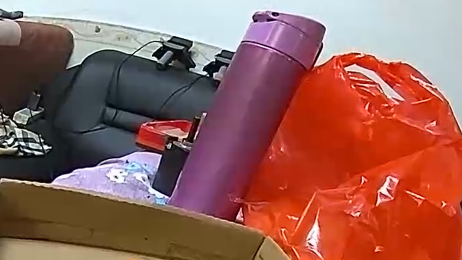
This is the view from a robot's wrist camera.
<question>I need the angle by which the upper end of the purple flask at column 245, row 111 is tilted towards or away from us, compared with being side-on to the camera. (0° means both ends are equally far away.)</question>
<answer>5 deg away from us</answer>
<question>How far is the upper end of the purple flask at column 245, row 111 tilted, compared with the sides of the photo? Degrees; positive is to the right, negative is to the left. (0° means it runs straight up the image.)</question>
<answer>25</answer>
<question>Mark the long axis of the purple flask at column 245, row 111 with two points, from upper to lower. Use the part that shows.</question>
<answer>column 295, row 10 and column 198, row 216</answer>
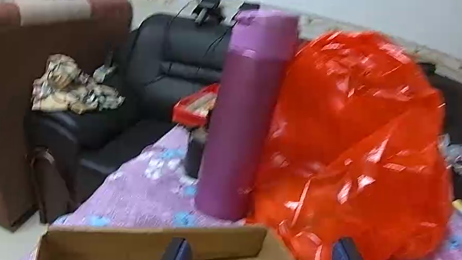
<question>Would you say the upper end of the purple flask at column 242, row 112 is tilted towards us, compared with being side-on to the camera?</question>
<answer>Yes</answer>
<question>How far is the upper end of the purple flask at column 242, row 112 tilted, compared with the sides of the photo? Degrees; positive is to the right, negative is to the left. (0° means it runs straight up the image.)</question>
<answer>15</answer>
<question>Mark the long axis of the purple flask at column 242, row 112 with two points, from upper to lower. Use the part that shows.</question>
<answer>column 270, row 8 and column 216, row 217</answer>
